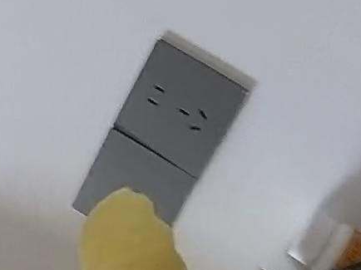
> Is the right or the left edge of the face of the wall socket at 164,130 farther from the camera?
the left edge
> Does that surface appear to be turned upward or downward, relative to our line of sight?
downward
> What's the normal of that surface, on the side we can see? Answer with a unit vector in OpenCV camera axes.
[-0.25, 0.16, -0.95]
